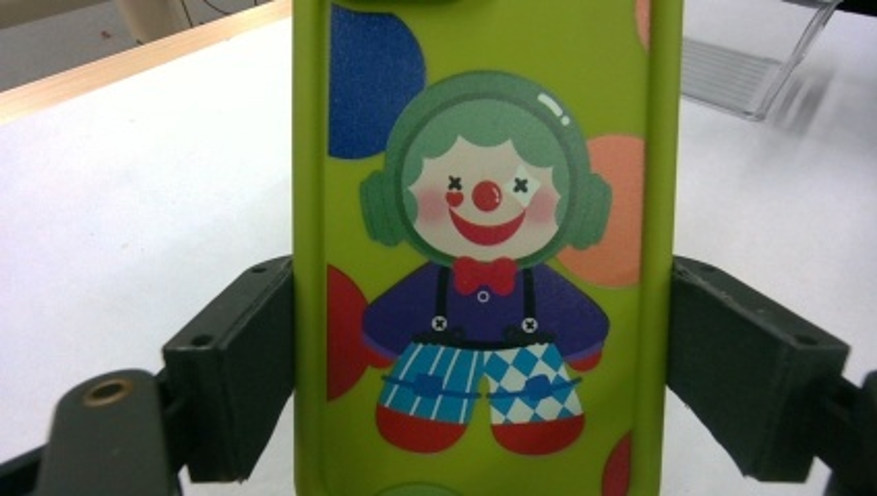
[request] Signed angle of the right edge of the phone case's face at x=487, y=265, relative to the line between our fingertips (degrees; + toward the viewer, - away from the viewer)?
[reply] 1
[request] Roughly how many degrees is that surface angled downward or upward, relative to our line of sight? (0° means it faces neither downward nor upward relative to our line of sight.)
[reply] Down by 7 deg
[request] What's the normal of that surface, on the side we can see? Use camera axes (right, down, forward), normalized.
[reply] (-0.02, 0.09, -1.00)
